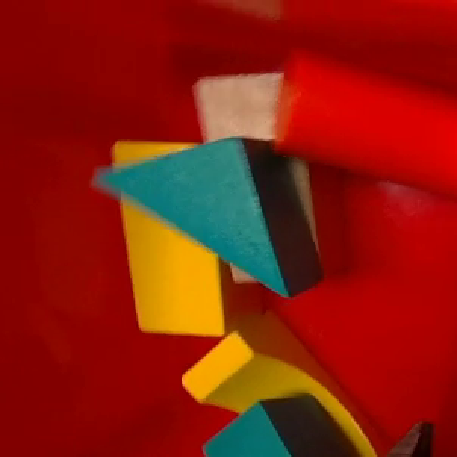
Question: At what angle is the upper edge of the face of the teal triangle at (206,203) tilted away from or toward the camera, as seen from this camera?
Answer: 5 deg toward the camera

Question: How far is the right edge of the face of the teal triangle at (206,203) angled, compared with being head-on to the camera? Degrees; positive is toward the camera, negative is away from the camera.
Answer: 33

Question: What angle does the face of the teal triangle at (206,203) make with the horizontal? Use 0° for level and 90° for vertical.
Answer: 4 deg

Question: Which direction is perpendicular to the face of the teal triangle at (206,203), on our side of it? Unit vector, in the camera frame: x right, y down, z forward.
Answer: x=-0.52, y=0.11, z=-0.85

